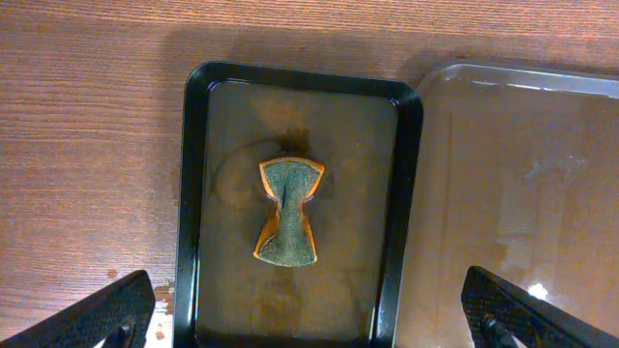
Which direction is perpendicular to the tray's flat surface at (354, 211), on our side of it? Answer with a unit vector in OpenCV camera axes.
(0.05, 0.10, -0.99)

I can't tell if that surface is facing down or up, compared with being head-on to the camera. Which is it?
down

